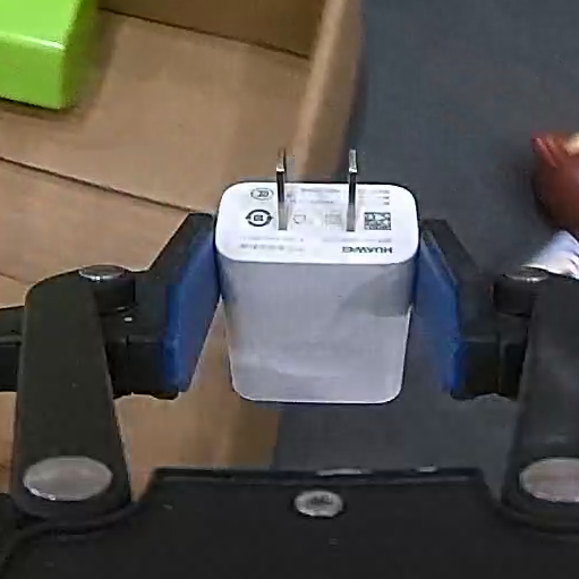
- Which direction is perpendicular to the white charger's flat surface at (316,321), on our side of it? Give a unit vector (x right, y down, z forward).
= [-0.06, 0.74, -0.67]
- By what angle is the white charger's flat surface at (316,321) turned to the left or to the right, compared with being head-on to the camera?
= To the left by 3 deg.
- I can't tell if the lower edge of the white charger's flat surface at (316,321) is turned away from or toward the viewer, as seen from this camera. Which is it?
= Away from the viewer.
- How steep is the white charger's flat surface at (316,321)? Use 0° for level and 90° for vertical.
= 51 deg.
